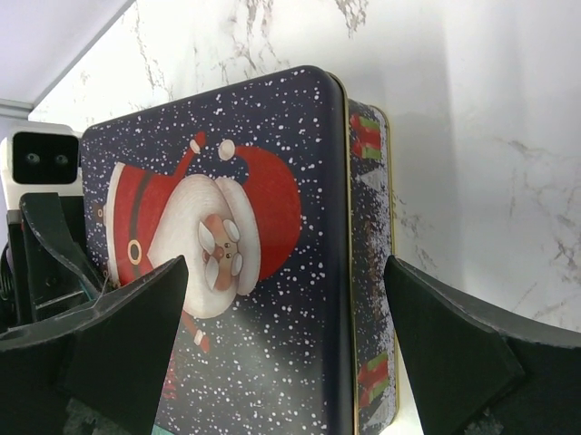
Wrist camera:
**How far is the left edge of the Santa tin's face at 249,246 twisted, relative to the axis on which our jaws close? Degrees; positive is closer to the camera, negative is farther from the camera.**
-32

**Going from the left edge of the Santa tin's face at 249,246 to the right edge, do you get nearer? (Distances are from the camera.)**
Yes

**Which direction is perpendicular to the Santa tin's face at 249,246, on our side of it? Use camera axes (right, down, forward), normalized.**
(-0.52, 0.03, -0.86)

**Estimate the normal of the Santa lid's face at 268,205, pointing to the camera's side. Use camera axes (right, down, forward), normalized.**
(-0.54, 0.02, -0.84)

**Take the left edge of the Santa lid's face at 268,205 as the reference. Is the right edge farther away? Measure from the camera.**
No

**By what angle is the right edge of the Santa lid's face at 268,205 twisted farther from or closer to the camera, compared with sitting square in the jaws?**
33° closer

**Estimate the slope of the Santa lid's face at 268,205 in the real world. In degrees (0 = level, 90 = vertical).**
10°

